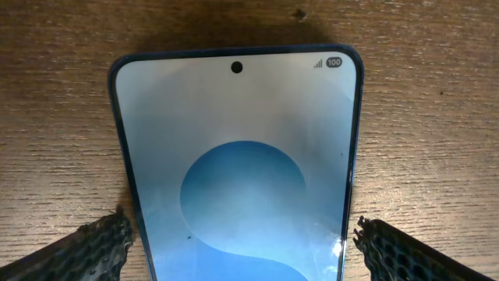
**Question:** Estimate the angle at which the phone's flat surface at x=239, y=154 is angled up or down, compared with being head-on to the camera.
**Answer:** Down by 23 deg.

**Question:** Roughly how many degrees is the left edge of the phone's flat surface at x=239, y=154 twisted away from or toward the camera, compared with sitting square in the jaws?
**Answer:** Toward by 3 deg.

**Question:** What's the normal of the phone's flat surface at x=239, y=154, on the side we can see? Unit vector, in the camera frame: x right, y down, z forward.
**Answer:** x=0.04, y=0.33, z=-0.94

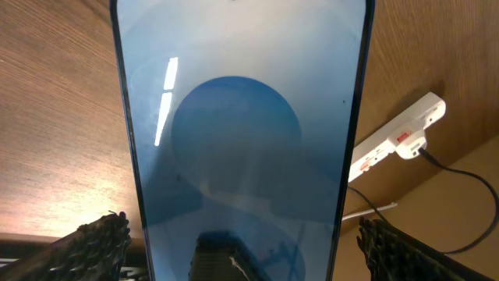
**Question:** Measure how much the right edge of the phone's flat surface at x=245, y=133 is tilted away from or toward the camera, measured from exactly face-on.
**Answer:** Toward by 7 deg.

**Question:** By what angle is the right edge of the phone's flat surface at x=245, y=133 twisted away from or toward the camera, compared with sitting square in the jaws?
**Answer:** Toward by 5 deg.

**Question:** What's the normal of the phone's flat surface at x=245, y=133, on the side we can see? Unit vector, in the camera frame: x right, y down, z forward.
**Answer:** x=-0.09, y=0.35, z=-0.93

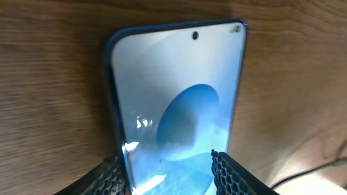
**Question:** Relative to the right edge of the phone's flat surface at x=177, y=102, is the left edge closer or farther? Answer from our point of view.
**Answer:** Closer.

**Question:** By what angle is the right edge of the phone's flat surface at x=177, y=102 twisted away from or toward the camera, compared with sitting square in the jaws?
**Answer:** Away by 32 deg.

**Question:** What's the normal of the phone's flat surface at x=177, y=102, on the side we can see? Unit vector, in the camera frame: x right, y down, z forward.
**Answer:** x=0.52, y=0.33, z=-0.79

